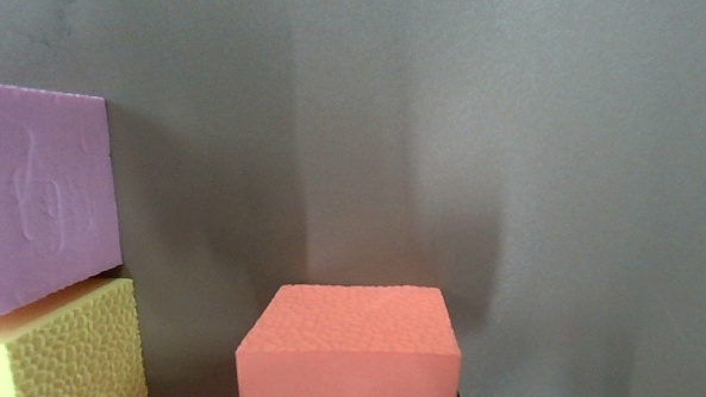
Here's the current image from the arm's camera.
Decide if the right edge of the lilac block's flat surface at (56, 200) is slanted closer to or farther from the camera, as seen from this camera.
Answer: farther from the camera
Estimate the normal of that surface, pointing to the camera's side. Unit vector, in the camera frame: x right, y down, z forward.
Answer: [0.99, 0.02, -0.13]
